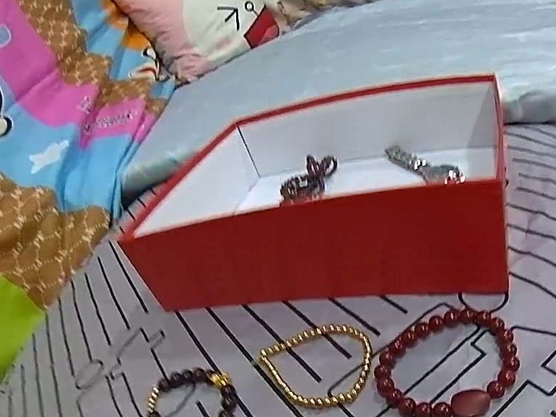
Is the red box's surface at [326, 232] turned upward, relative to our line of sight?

nope

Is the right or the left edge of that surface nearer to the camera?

the right edge

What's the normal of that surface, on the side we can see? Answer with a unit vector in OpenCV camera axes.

(-0.33, 0.57, -0.75)

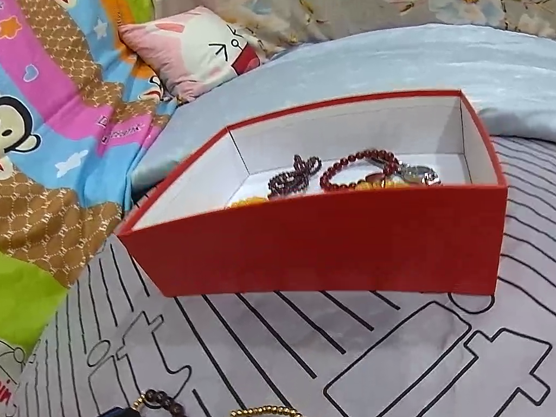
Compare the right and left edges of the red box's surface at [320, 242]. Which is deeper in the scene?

the left edge

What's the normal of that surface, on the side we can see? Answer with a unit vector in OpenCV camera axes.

(-0.30, 0.59, -0.75)

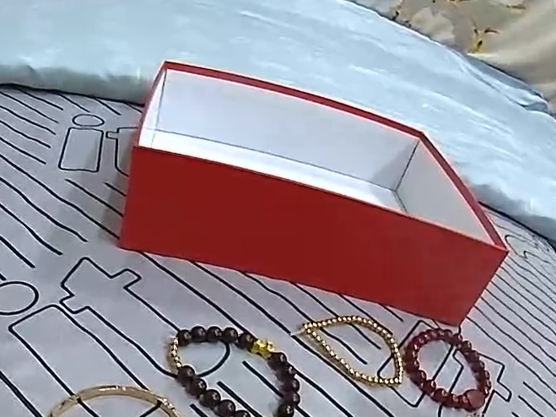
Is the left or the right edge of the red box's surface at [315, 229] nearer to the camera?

the left edge

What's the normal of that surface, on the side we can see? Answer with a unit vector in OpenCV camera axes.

(0.07, 0.53, -0.85)

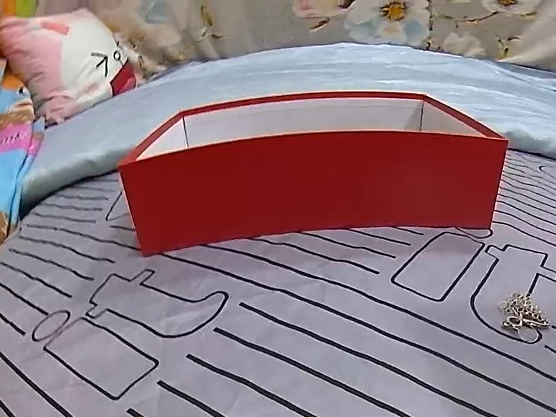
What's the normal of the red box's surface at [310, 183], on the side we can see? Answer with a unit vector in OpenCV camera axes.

(0.01, 0.42, -0.91)

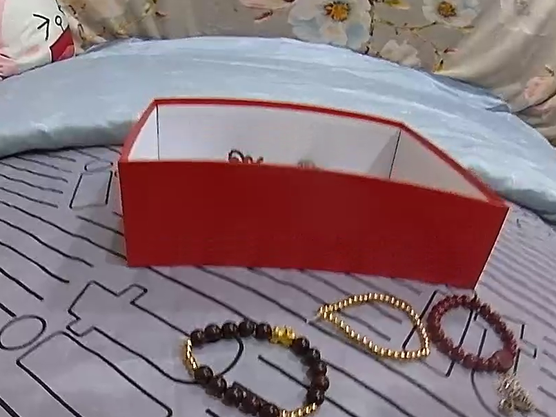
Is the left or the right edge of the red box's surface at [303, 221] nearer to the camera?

the left edge

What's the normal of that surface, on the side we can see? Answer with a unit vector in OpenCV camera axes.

(0.13, 0.46, -0.88)

